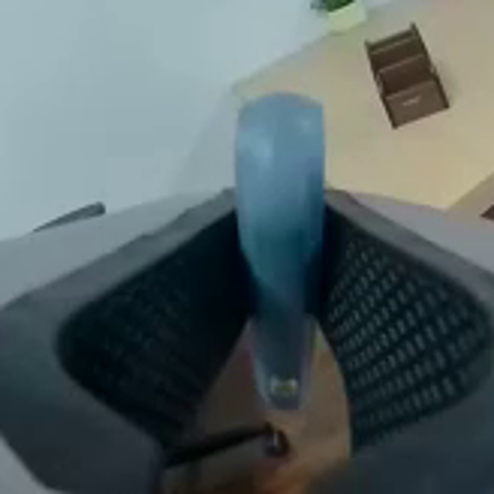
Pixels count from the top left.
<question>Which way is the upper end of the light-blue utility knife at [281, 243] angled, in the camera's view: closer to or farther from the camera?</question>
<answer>Closer</answer>
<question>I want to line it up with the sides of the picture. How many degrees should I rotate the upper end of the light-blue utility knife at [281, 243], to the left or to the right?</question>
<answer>0°</answer>
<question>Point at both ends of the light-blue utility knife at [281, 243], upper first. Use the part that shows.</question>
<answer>[281, 91] and [282, 408]</answer>
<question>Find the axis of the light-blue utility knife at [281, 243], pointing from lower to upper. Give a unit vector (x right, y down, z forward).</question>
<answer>[-0.03, -0.72, -0.69]</answer>
